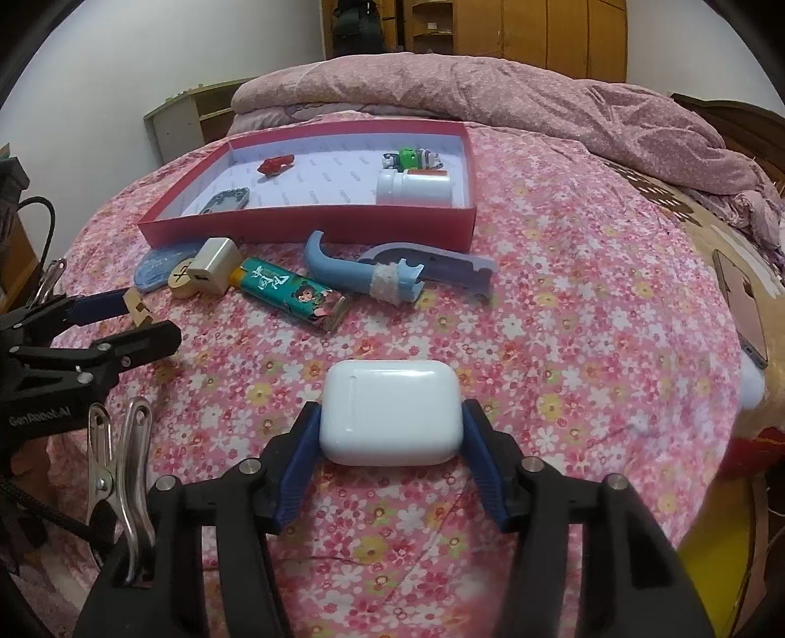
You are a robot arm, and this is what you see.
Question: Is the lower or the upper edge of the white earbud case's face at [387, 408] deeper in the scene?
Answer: The upper edge.

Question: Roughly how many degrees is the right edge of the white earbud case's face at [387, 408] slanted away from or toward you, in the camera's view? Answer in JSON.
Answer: {"direction": "toward", "degrees": 2}

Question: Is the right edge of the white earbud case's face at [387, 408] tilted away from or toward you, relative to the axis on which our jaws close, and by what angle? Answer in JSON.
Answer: {"direction": "toward", "degrees": 1}

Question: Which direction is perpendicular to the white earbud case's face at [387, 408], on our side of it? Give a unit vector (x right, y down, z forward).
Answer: (-0.01, -0.57, -0.82)

